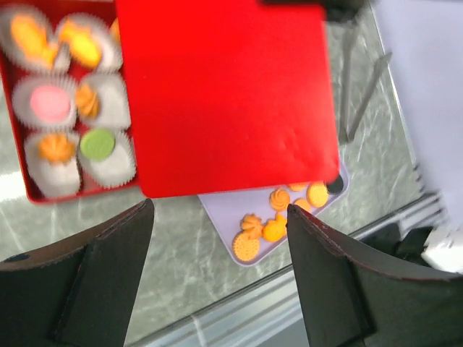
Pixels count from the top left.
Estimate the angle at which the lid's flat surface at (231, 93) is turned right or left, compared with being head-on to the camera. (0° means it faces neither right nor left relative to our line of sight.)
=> Left by 10°.
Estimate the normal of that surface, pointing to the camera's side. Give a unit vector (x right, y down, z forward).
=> x=-0.16, y=0.07, z=-0.98
